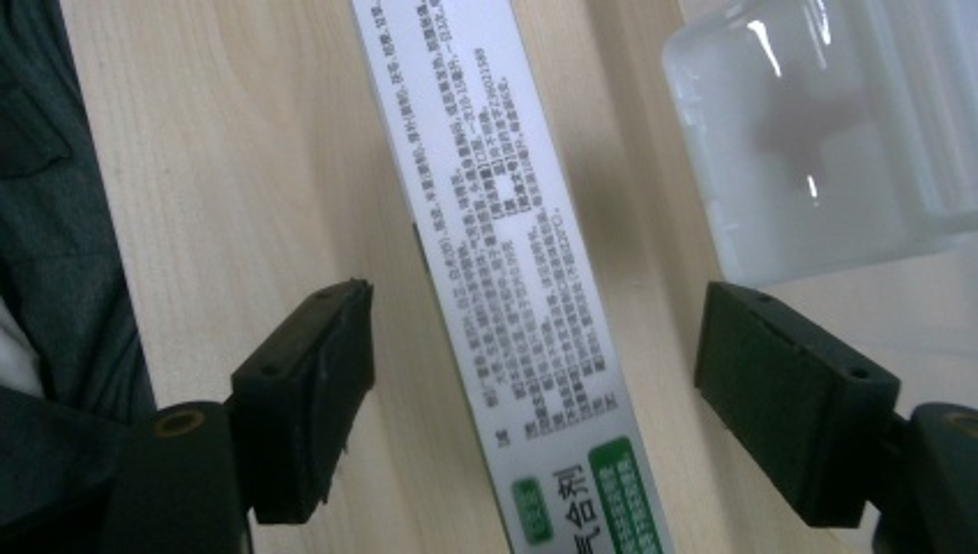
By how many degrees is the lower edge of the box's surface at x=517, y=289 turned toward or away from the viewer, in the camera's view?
away by 1 deg

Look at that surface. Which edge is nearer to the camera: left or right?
left

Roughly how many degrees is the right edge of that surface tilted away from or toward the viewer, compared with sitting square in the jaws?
away by 5 deg

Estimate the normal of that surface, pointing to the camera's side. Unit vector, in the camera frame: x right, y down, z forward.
x=0.09, y=0.00, z=-1.00

